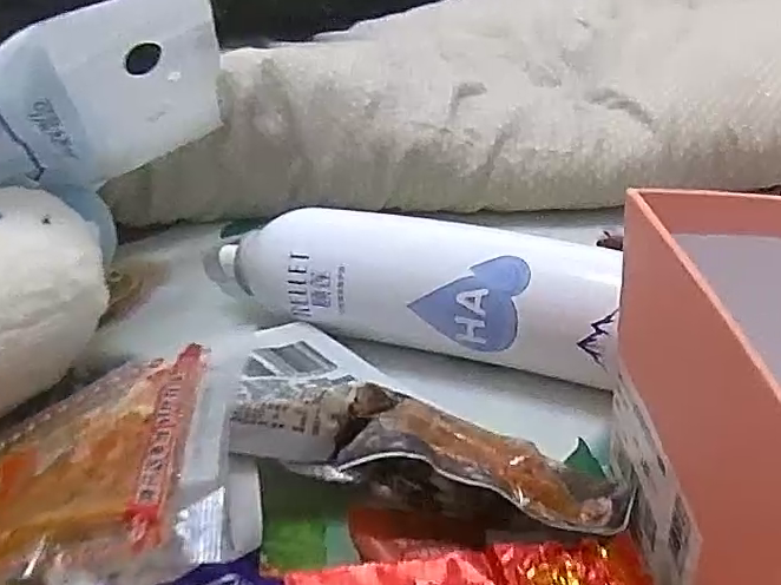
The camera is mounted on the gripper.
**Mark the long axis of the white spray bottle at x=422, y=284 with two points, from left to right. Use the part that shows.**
x=219, y=253 and x=621, y=330

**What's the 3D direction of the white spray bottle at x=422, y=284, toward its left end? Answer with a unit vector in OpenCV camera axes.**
x=-0.91, y=-0.16, z=0.39

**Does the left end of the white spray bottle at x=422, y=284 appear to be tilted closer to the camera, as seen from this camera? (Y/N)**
N

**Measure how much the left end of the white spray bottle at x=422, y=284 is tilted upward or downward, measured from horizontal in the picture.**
11° up

